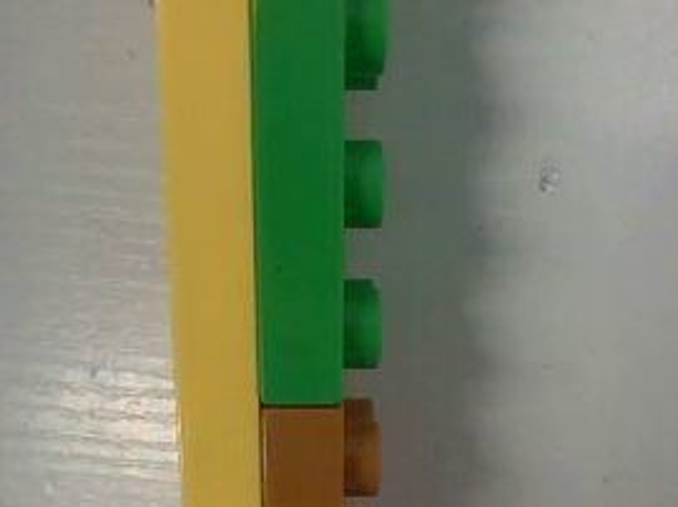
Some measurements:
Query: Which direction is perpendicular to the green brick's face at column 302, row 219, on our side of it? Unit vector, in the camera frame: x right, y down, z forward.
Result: (0.01, 0.05, -1.00)
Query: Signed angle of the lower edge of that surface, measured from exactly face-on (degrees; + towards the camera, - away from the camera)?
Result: -1
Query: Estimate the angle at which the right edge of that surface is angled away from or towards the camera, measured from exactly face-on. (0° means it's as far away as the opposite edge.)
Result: 2° towards the camera.
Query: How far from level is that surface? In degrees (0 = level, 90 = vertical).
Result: 17°.
